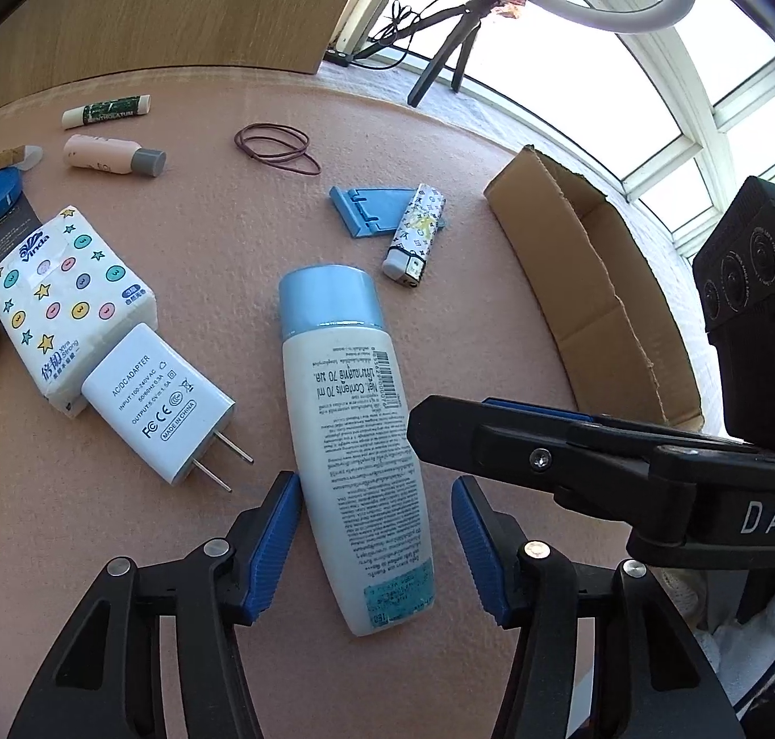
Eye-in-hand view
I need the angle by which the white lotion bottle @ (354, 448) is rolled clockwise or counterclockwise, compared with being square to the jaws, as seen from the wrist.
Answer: 15° CCW
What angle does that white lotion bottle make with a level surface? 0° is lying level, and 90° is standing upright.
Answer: 4°
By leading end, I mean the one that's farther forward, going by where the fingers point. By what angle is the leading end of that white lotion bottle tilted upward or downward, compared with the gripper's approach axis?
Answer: 64° up
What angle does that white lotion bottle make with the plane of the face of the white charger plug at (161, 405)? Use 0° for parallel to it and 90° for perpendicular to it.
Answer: 4°
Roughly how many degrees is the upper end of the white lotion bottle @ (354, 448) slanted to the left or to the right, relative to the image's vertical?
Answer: 13° left
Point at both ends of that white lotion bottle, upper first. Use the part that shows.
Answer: (316, 265) and (399, 628)
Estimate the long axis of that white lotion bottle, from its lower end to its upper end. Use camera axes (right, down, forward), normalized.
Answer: [-0.23, -0.95, 0.21]
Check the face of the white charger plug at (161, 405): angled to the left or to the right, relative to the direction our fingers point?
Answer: right
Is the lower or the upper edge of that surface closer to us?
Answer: lower
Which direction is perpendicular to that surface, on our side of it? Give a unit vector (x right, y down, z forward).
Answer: [0.43, -0.37, -0.82]
